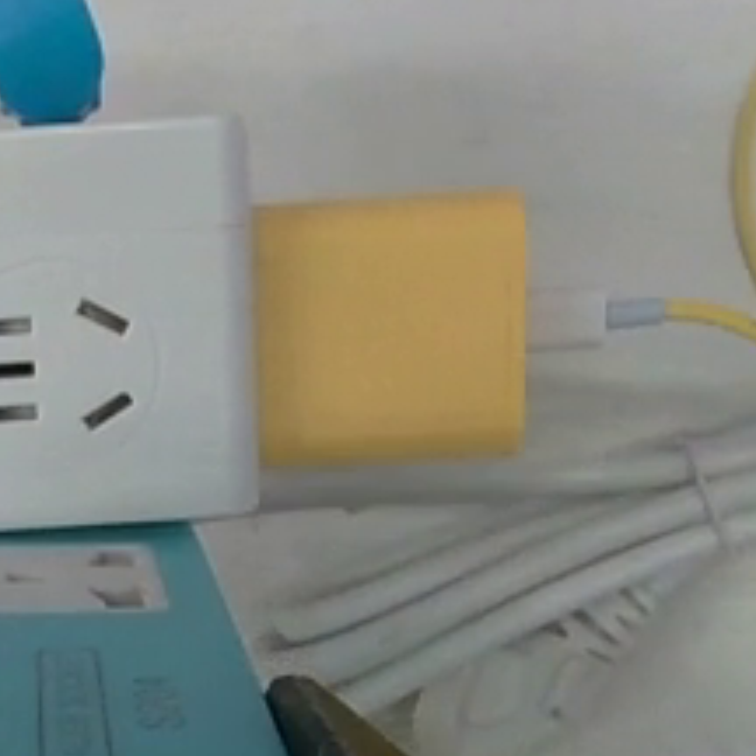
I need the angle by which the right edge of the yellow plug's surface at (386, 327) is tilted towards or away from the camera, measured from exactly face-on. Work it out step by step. Normal (right, down, forward): [0.11, 0.00, -0.99]
Result: away by 7°
